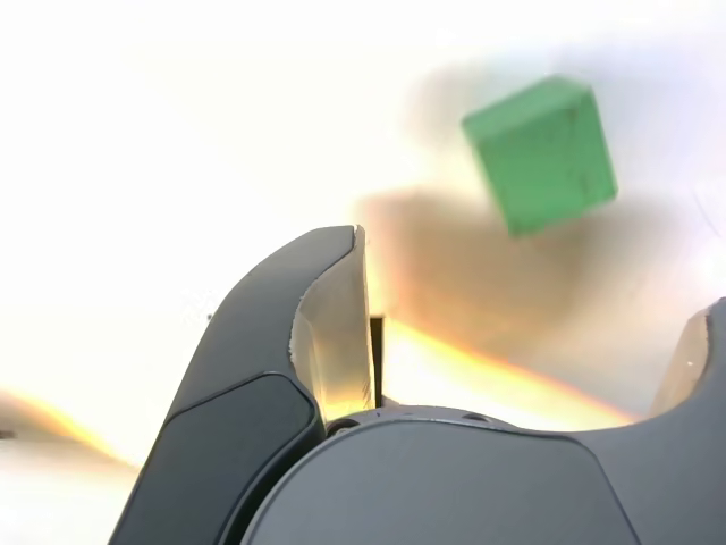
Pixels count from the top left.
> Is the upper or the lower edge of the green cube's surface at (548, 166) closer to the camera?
Upper.
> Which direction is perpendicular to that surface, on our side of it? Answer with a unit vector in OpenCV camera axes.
x=-0.08, y=0.49, z=-0.87
